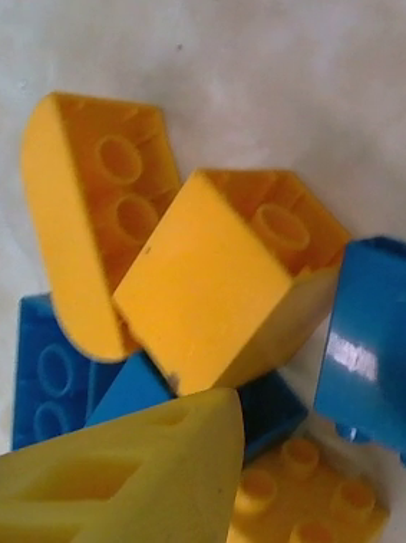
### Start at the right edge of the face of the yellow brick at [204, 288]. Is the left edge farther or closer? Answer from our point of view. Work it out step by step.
Normal (right, down, forward): [-0.68, 0.13, -0.72]
Result: farther

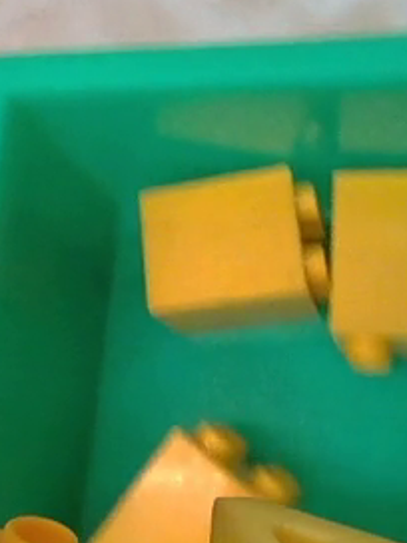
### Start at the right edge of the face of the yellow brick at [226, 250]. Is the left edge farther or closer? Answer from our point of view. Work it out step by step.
Normal (right, down, forward): [-0.21, -0.19, -0.96]
Result: farther

